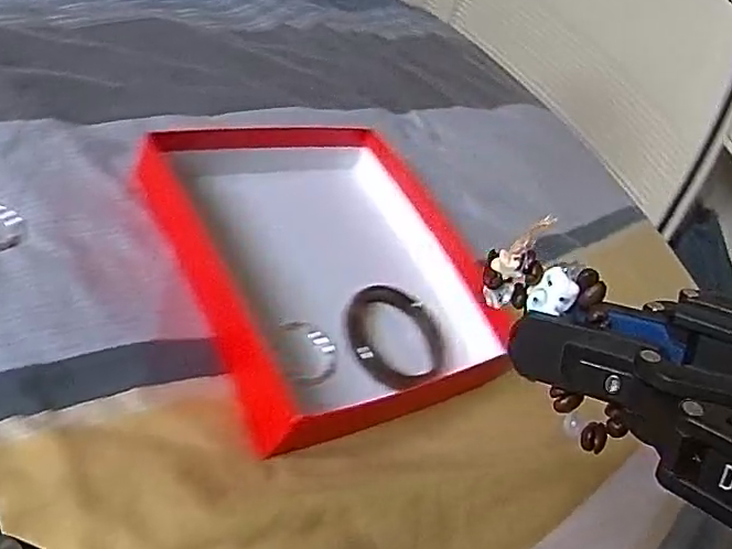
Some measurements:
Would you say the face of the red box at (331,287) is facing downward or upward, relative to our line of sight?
up
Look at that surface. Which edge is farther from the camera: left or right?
right
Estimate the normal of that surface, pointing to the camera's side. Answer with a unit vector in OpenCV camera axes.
[0.48, -0.66, -0.58]
